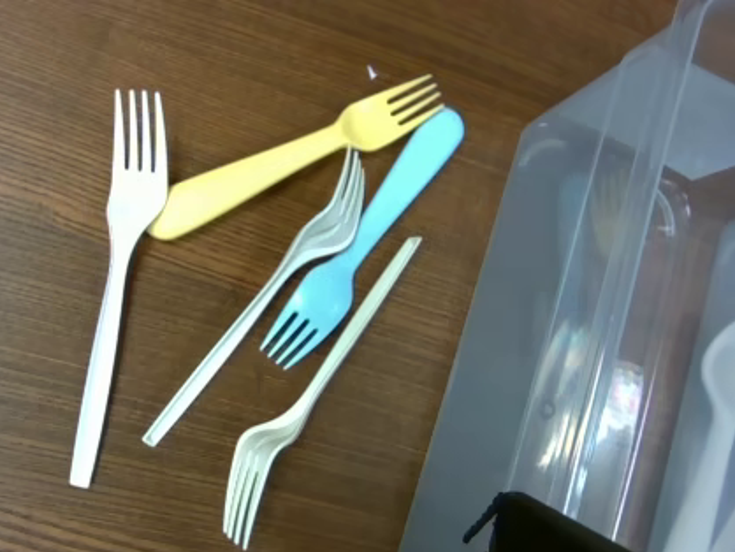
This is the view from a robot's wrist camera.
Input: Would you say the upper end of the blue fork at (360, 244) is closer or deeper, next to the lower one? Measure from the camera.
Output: Deeper
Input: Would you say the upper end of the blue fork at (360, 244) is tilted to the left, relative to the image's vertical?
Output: No
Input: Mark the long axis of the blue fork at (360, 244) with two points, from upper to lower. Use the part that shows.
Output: (454, 111) and (276, 362)
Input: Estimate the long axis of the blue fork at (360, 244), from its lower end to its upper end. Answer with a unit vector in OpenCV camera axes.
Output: [0.51, -0.75, 0.42]
